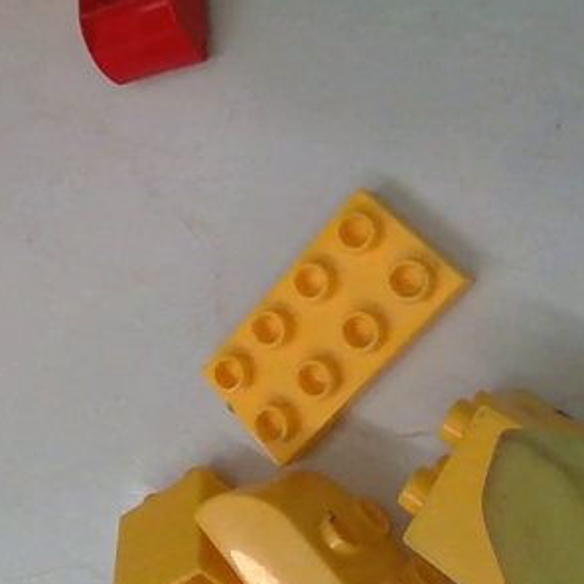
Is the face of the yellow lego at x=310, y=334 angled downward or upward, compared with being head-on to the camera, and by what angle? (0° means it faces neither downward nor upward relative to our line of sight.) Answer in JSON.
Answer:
{"direction": "down", "degrees": 2}
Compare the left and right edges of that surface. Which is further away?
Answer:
The left edge.
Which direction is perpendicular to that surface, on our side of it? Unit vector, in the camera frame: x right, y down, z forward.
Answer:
(-0.43, -0.01, -0.90)
